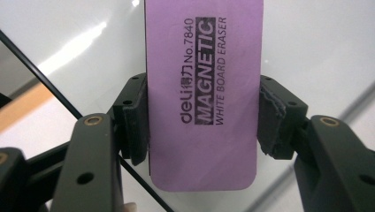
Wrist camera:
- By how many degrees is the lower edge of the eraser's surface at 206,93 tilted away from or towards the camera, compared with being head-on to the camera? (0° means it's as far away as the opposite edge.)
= 1° away
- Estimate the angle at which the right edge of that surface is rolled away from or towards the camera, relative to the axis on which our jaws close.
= 1° away
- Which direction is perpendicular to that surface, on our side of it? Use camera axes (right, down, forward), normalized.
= [0.02, 0.09, -1.00]
